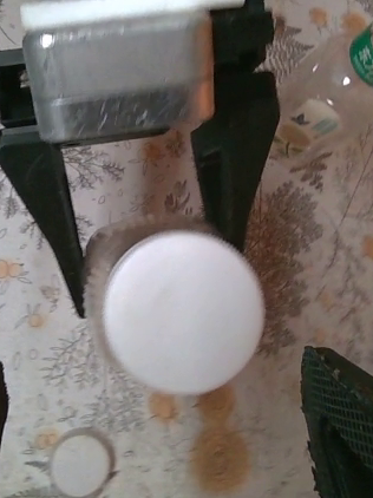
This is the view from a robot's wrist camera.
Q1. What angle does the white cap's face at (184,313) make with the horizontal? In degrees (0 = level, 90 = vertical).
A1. 16 degrees

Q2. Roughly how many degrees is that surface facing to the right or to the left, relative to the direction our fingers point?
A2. right by 6 degrees

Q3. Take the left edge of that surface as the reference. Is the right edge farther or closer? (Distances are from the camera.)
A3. farther

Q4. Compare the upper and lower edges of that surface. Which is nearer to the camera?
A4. upper

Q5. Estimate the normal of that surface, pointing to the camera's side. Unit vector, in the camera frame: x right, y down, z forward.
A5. (0.17, 0.08, -0.98)

